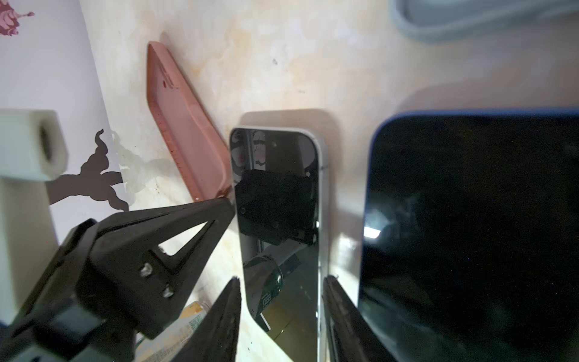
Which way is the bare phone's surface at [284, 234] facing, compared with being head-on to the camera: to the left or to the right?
To the left.

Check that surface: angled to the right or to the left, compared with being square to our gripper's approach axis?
To the left.

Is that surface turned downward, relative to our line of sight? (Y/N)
Y

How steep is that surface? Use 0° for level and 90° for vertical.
4 degrees.

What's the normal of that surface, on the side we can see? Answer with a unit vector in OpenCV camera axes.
[-0.60, 0.24, -0.76]

